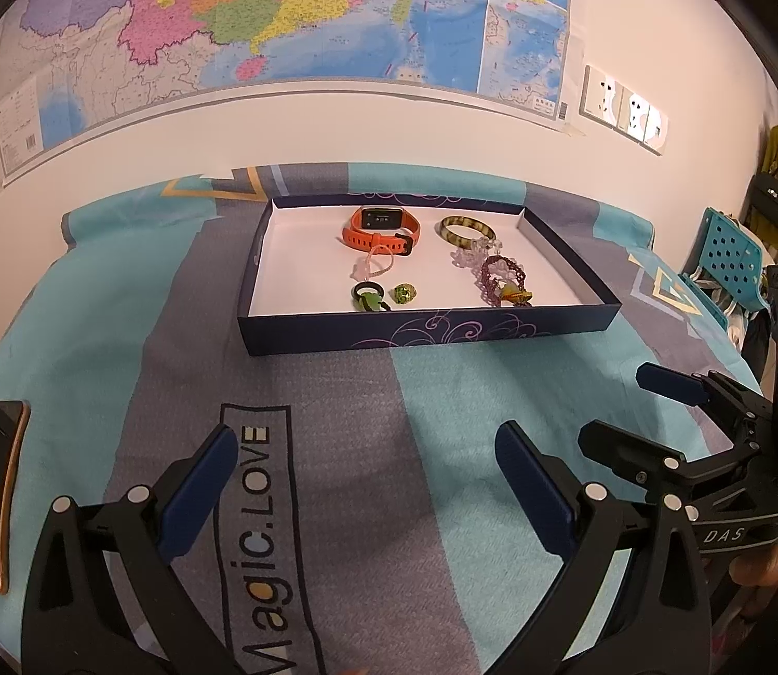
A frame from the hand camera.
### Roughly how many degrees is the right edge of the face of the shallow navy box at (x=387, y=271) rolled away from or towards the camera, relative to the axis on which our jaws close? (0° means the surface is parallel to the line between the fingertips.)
3 degrees away.

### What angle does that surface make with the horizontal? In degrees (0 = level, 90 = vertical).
1 degree.

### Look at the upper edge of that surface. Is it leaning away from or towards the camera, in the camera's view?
Away.

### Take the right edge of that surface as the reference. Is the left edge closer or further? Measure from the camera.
Closer.

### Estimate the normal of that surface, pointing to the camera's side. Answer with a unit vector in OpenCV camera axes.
x=0.11, y=-0.68, z=-0.73

